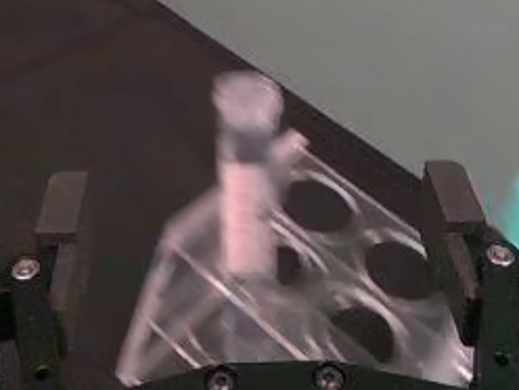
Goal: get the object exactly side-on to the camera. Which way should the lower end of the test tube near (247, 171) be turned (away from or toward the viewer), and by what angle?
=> turn it 43 degrees toward the viewer
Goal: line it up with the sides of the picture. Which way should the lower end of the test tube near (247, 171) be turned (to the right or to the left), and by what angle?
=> turn it 1 degree right
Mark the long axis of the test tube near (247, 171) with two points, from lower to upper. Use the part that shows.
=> (246, 277) and (248, 72)
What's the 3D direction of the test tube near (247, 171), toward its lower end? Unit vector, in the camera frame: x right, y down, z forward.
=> (-0.02, 0.72, 0.70)
